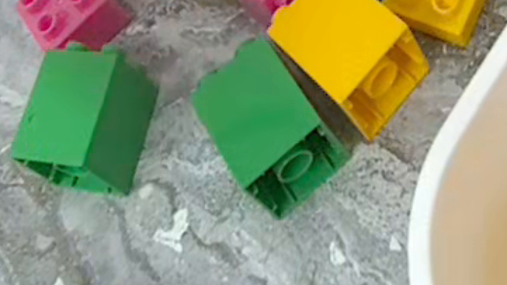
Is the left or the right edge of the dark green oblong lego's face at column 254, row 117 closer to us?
The right edge.
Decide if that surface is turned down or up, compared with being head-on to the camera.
Up.
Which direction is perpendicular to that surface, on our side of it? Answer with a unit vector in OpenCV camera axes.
[-0.39, -0.33, -0.86]
